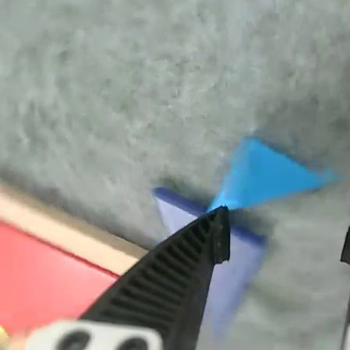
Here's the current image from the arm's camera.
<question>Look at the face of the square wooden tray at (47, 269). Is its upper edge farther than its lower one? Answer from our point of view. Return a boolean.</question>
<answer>false</answer>
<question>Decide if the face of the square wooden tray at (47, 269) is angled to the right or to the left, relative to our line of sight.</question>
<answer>to the left</answer>
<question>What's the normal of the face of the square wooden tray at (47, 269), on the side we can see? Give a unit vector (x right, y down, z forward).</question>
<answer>(-0.30, 0.18, -0.94)</answer>
